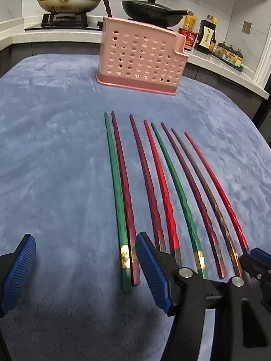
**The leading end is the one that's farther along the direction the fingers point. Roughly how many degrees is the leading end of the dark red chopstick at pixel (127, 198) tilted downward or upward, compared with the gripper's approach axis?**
up by 38 degrees

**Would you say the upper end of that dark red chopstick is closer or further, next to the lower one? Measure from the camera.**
further

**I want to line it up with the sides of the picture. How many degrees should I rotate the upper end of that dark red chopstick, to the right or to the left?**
turn it right by 8 degrees

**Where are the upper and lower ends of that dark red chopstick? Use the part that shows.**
(112, 111) and (136, 285)

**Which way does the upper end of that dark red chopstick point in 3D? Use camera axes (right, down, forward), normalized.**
(-0.15, -0.79, 0.60)

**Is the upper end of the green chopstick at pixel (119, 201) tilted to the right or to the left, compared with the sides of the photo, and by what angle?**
left by 7 degrees

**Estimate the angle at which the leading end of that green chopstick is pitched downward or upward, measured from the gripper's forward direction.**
up by 38 degrees

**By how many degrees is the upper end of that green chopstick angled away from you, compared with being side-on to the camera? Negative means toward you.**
40

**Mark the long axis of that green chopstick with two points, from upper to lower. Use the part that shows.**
(105, 111) and (127, 292)

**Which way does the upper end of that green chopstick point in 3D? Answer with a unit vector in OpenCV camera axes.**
(-0.17, -0.79, 0.59)

